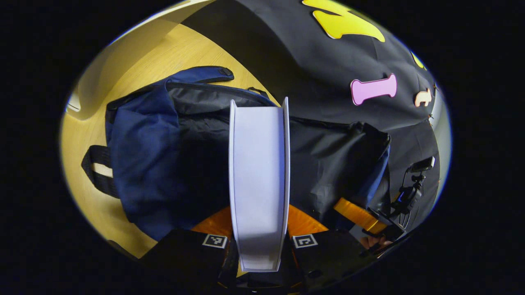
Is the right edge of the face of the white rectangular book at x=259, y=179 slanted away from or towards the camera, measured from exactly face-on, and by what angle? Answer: 1° away from the camera
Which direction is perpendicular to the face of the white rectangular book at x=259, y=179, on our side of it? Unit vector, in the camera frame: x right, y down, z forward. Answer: (0.04, -0.09, -0.99)
